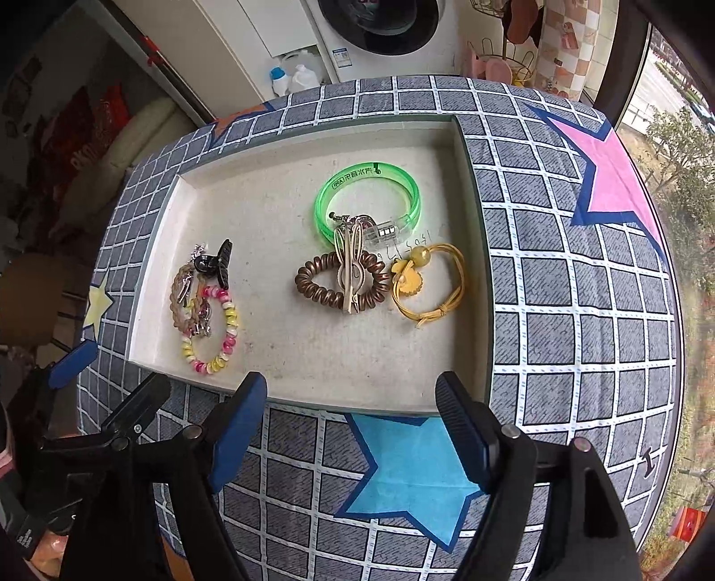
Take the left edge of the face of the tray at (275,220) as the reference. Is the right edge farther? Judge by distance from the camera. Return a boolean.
false
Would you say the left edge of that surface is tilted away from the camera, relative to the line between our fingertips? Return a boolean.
true
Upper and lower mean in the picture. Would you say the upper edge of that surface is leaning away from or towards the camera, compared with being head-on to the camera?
away
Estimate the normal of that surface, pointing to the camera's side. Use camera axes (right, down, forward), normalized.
x=-0.23, y=-0.30, z=-0.93
